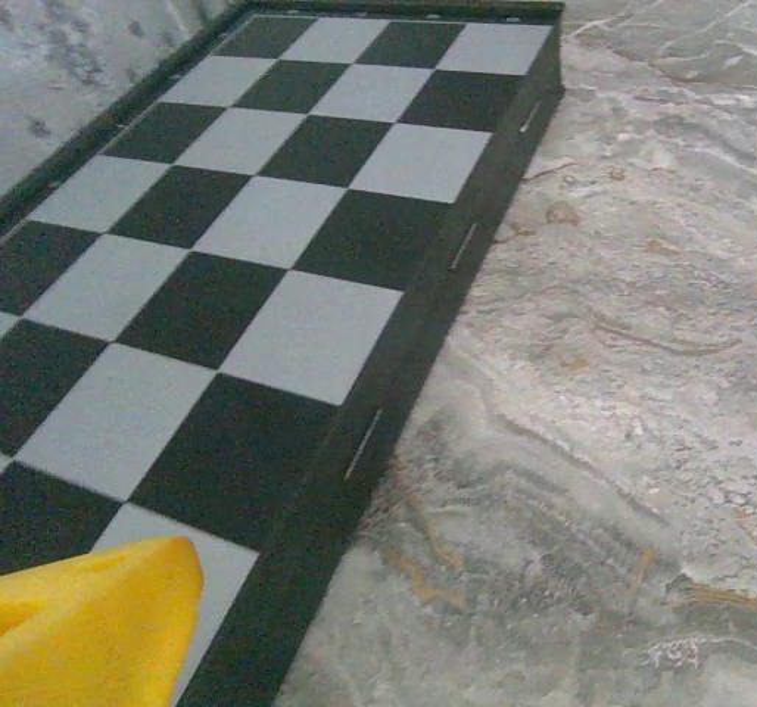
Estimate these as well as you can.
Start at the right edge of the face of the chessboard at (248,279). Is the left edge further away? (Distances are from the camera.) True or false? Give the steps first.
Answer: Normal (right, down, forward): [-0.25, -0.58, -0.77]
Result: True
